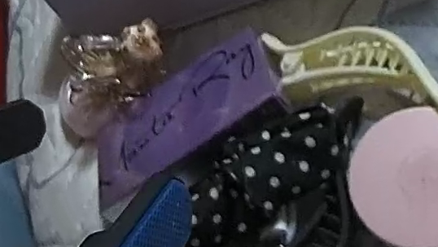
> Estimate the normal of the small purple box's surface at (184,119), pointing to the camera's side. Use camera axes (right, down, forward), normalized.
[-0.57, -0.59, -0.57]
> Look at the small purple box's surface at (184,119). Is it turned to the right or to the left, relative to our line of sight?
Left.
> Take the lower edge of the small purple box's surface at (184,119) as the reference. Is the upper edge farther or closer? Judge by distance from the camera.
Farther.
